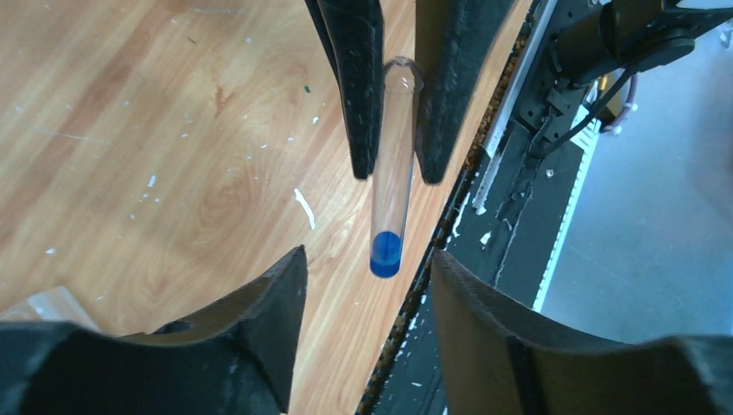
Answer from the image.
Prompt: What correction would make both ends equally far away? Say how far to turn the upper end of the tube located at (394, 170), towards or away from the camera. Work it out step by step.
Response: Ends: upper (406, 57); lower (382, 277)
Axis, lower to upper (right, down, forward): x=0.03, y=-0.70, z=-0.72
Result: turn it away from the camera by 44°

